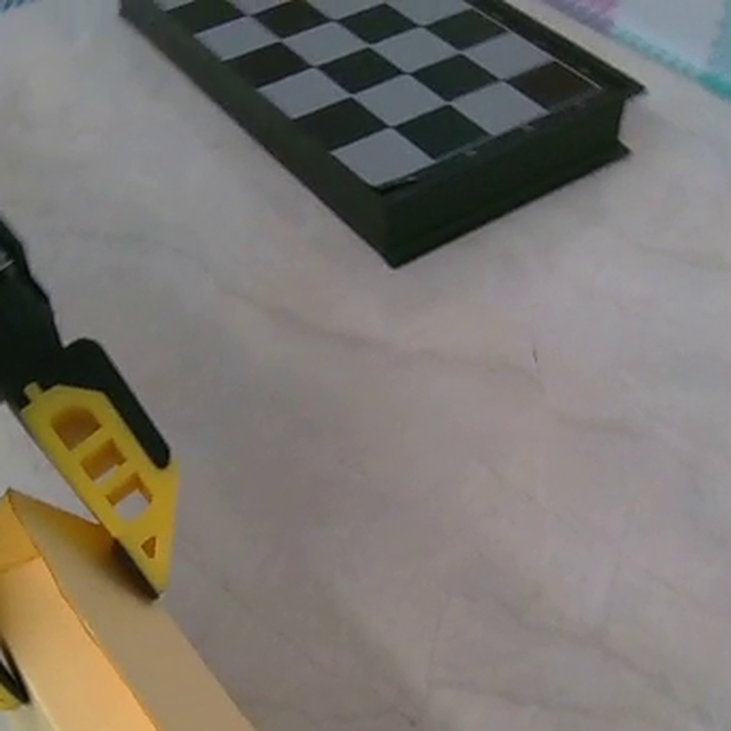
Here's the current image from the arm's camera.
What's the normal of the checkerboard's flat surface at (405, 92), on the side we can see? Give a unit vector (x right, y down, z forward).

[-0.04, -0.69, -0.72]

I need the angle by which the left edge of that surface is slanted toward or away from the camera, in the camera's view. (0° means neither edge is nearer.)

away from the camera by 1 degree

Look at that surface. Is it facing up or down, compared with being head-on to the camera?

up

